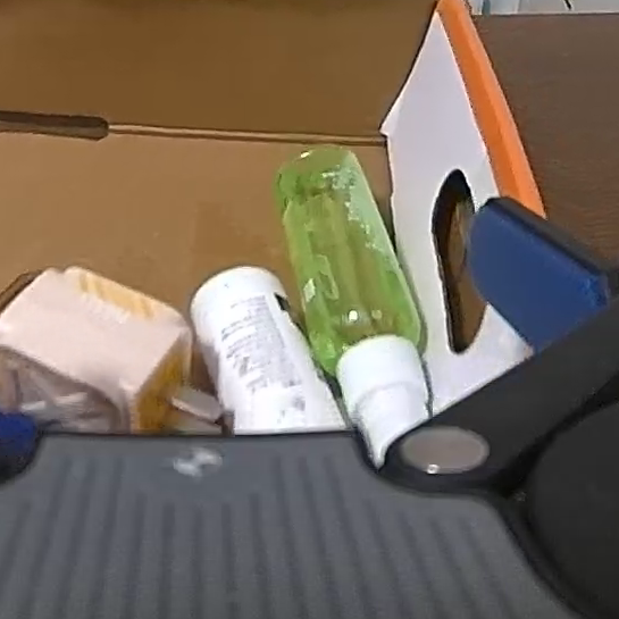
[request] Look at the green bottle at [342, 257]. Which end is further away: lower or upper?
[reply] Upper
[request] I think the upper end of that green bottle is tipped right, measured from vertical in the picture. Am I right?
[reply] No
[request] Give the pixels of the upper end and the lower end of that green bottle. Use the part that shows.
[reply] [310, 149] and [373, 366]
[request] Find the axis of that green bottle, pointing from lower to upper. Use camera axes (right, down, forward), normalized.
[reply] (-0.18, -0.76, 0.62)
